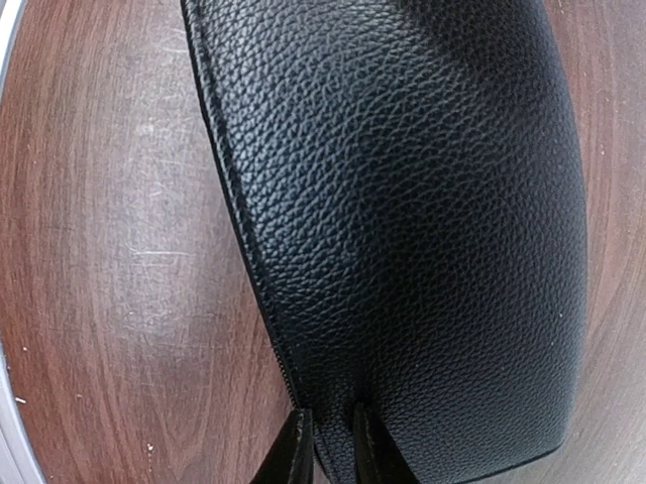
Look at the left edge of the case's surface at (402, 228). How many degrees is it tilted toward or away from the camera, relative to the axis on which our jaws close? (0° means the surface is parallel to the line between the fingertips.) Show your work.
Normal (right, down, forward): (0.07, 0.21, -0.98)
Line between the fingertips: (1.00, -0.02, -0.03)
Result: 5 deg toward the camera.
